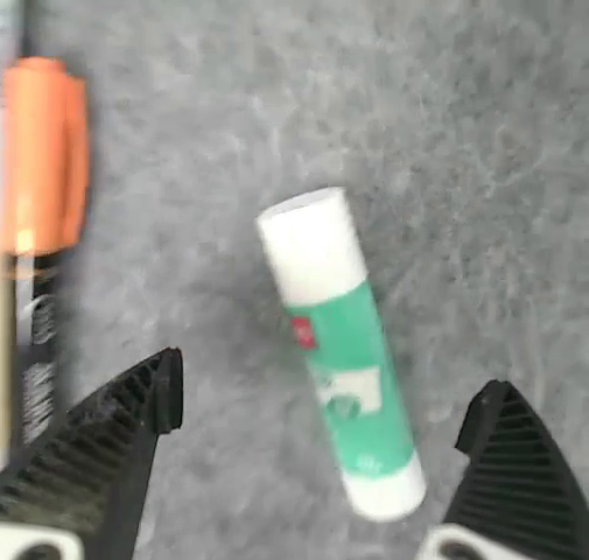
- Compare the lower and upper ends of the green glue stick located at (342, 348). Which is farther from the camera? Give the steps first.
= Ends: upper (297, 196); lower (393, 520)
Axis, lower to upper (right, down, forward): x=-0.28, y=-0.94, z=-0.21
Result: Lower.
